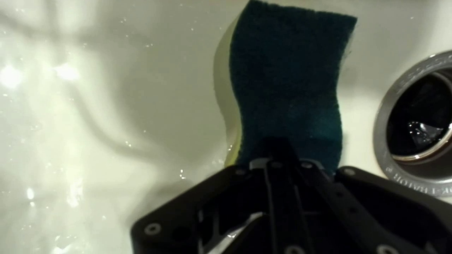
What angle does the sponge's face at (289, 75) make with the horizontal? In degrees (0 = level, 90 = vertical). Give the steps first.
Normal (right, down, forward): [0.01, 0.17, -0.98]
Up: [0.04, 0.25, -0.97]
Result: 5 degrees
